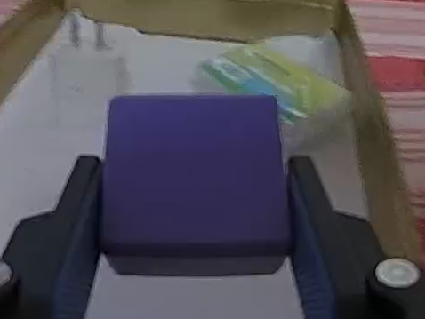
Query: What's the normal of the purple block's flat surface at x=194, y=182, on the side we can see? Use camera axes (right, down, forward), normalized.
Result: x=0.04, y=-0.43, z=-0.90
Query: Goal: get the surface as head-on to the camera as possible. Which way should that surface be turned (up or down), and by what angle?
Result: turn it down by 23 deg
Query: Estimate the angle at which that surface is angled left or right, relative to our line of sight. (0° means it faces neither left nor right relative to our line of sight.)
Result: right by 1 deg
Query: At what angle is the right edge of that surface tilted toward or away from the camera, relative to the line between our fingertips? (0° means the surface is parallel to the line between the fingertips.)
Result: 0 deg
